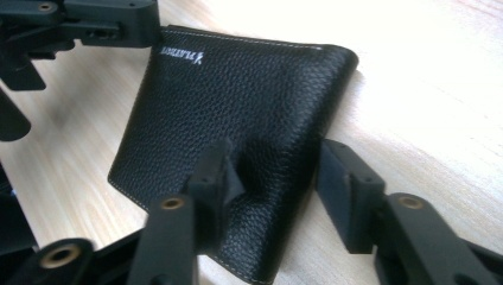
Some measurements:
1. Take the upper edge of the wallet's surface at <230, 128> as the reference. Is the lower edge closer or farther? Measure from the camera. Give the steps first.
Normal (right, down, forward): x=-0.44, y=-0.12, z=-0.89
Result: closer
